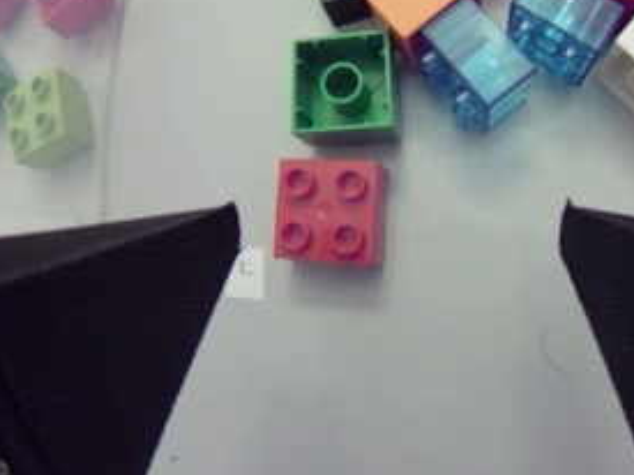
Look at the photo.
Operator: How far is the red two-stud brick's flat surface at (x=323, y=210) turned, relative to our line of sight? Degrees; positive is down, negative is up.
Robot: -5
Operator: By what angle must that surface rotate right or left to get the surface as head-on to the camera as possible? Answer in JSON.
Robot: {"turn": "right", "degrees": 14}
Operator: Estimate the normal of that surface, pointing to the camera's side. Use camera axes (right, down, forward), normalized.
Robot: x=-0.26, y=-0.03, z=-0.97
